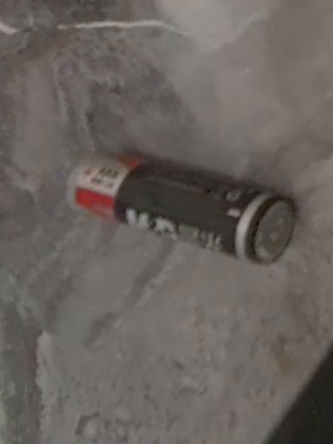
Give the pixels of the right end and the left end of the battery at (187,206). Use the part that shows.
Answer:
(290,239) and (76,169)
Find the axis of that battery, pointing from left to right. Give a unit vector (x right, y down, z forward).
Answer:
(0.68, 0.29, -0.67)
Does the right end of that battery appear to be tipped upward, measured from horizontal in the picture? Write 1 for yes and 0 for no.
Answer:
0
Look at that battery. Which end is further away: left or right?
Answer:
the left end
